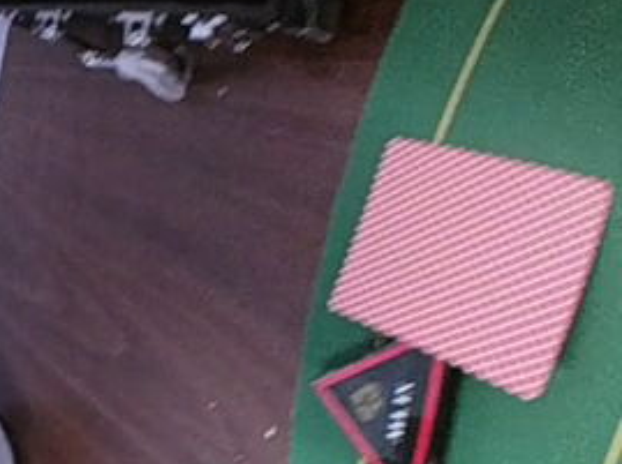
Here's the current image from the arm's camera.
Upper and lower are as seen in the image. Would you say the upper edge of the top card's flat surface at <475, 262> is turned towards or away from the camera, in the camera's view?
Away from the camera
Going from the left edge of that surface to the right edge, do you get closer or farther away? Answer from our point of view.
Closer
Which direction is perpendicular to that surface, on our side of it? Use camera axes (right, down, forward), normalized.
x=-0.63, y=-0.32, z=-0.71
